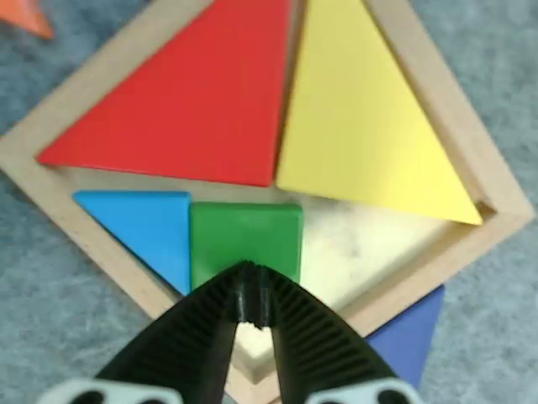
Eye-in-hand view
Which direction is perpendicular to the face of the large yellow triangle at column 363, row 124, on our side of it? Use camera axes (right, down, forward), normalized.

(0.05, 0.23, -0.97)

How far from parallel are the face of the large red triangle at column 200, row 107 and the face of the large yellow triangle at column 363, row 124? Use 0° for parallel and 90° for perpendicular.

2 degrees

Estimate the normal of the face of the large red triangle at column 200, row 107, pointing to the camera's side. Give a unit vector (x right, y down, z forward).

(0.03, 0.23, -0.97)

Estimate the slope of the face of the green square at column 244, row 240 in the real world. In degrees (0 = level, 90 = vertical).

1 degree

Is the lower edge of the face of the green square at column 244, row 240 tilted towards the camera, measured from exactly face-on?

no

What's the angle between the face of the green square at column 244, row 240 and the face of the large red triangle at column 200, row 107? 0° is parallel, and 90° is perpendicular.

3 degrees

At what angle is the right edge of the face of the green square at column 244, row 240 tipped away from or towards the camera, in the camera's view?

0 degrees

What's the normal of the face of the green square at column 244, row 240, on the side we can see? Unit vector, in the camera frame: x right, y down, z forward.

(0.05, 0.27, -0.96)

